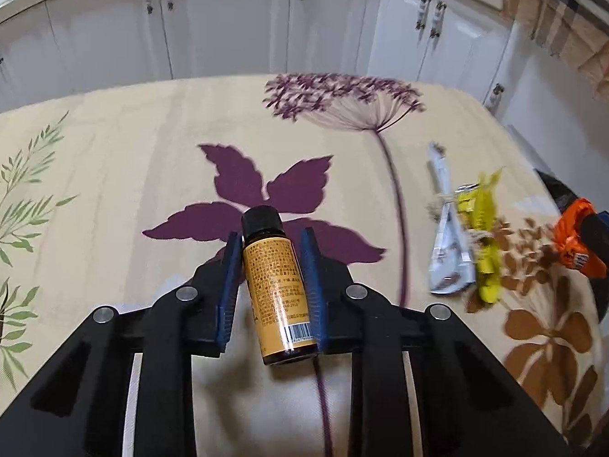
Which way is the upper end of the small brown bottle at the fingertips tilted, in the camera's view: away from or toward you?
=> Away
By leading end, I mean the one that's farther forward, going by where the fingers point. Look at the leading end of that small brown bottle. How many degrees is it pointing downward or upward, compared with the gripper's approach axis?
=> Up by 22°
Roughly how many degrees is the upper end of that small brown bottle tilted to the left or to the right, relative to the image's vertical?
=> Left by 11°
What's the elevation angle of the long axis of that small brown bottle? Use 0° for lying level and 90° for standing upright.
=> 9°
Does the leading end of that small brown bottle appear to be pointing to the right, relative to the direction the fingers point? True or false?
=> False
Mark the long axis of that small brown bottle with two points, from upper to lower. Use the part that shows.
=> (260, 206) and (290, 362)
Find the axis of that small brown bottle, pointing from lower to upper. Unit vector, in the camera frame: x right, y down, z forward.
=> [-0.24, -0.75, 0.62]
